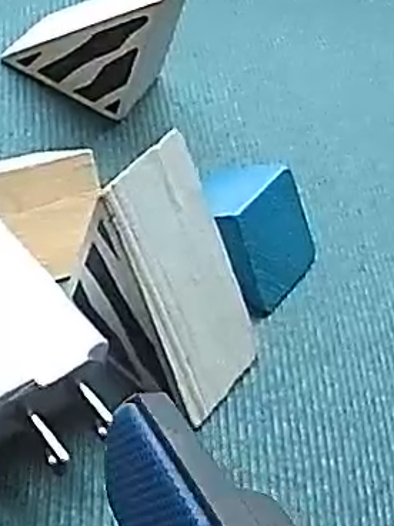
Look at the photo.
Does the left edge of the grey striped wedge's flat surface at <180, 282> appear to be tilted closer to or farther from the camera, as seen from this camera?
closer to the camera
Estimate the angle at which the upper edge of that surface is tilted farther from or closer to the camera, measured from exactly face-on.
2 deg farther from the camera
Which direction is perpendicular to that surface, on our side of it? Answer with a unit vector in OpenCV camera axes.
x=0.79, y=-0.04, z=-0.62
